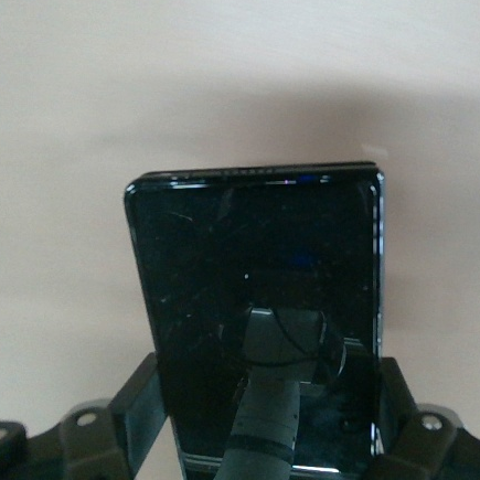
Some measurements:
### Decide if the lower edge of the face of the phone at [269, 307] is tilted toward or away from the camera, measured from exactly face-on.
Away.

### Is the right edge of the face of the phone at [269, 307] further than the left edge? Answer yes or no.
No.

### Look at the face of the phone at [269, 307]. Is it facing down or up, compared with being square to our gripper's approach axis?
Down.

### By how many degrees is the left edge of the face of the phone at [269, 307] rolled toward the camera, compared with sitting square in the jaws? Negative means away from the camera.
-4

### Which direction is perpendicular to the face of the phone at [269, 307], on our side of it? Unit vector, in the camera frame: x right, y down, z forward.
(-0.21, 0.35, -0.91)

